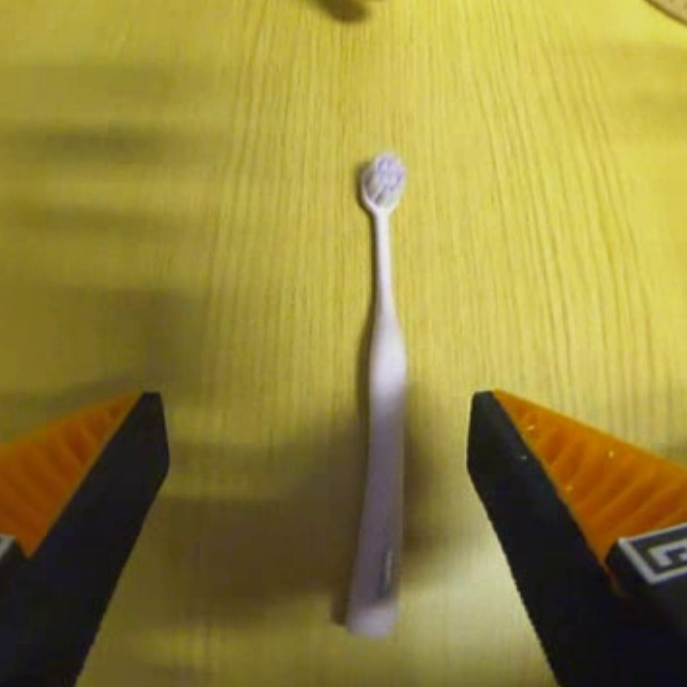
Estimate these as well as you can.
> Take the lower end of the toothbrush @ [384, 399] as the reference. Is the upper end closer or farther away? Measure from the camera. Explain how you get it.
Ends: upper [382, 153]; lower [376, 637]
Axis, lower to upper (right, down, forward): (0.02, -0.96, 0.27)
Result: Farther away
